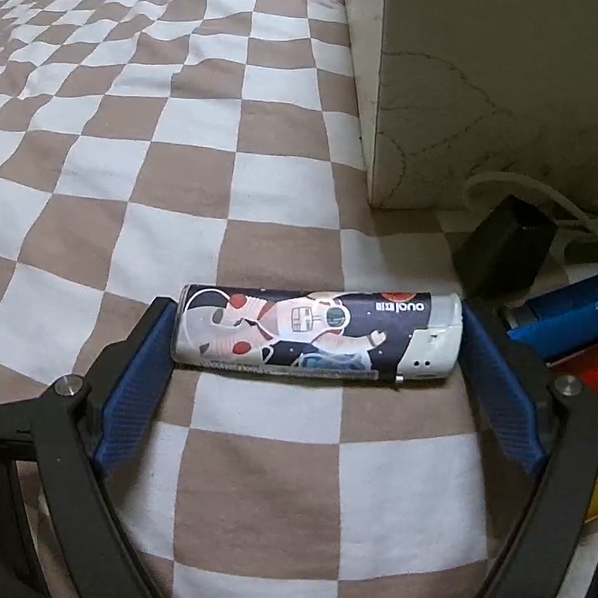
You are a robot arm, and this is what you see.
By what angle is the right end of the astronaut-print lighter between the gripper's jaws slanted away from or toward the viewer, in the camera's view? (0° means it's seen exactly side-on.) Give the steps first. Ends: right (462,338); left (174,323)
Axis, left to right (right, down, forward): (0.99, 0.05, -0.10)
Result: Toward by 3°
